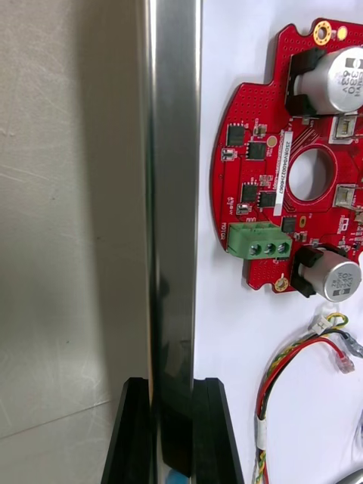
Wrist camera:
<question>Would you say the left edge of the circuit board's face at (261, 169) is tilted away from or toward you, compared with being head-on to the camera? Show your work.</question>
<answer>Normal (right, down, forward): (0.26, 0.31, -0.92)
Result: Toward</answer>
